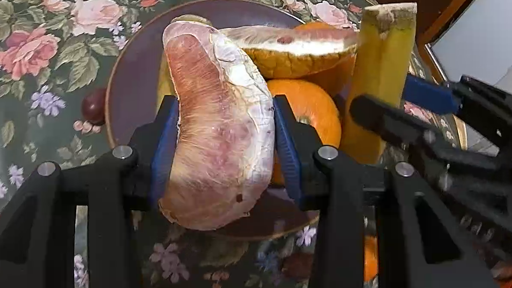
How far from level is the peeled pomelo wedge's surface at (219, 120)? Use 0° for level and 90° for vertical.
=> 28 deg
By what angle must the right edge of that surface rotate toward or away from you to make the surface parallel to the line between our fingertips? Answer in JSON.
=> {"turn": "away", "degrees": 14}
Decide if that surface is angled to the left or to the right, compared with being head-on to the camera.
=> left
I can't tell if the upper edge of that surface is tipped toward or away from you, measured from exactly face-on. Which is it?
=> away
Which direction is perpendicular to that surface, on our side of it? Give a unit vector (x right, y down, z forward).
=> x=-0.13, y=-0.21, z=-0.97
